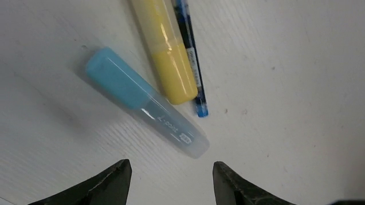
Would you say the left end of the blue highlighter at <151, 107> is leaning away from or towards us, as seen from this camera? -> towards us
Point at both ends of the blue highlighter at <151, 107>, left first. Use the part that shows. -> <93, 56> and <203, 153>
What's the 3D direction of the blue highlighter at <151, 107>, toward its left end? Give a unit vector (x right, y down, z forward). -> x=-0.62, y=-0.62, z=-0.49
